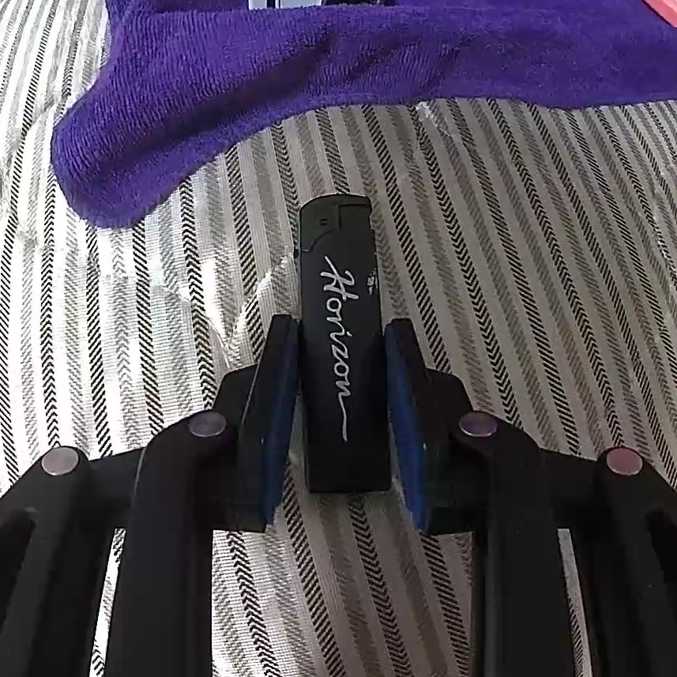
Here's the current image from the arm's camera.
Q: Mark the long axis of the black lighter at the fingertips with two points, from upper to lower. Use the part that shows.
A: x=334, y=195 and x=350, y=492
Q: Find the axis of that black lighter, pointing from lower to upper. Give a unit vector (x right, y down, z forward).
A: (-0.05, -0.99, 0.14)
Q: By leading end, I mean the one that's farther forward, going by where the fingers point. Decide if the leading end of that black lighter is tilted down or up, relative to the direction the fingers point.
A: Up.
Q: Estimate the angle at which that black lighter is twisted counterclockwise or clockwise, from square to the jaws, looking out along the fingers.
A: Counterclockwise by 4 degrees.
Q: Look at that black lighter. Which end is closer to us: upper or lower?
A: Lower.
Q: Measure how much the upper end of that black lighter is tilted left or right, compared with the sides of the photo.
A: Left by 3 degrees.
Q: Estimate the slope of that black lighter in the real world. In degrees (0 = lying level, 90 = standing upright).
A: 4 degrees.
